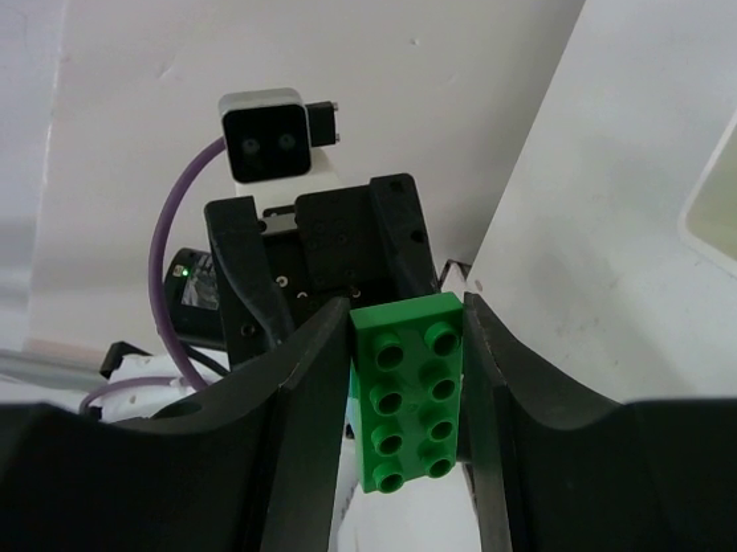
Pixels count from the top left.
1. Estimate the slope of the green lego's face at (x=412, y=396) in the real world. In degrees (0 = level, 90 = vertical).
82°
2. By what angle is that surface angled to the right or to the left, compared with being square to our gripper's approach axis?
right by 19°
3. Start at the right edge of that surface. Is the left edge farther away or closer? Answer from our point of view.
closer
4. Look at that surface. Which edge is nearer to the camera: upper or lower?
upper
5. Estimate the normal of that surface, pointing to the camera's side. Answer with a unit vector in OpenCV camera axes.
x=0.21, y=0.48, z=-0.85
